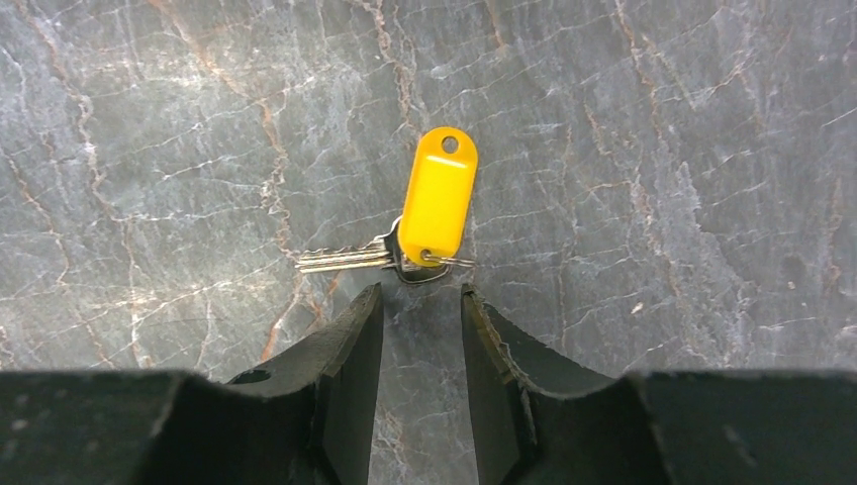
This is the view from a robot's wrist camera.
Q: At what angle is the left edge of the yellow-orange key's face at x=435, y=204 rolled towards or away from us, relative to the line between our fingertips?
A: 4° towards us
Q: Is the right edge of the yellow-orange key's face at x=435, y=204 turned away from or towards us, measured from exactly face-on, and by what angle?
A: 5° away from us
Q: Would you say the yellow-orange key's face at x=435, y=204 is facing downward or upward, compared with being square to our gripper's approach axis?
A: upward
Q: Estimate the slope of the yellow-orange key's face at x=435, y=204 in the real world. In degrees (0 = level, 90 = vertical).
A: 6°
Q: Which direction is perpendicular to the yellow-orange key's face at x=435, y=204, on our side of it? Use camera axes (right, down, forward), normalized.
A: x=0.08, y=0.12, z=-0.99
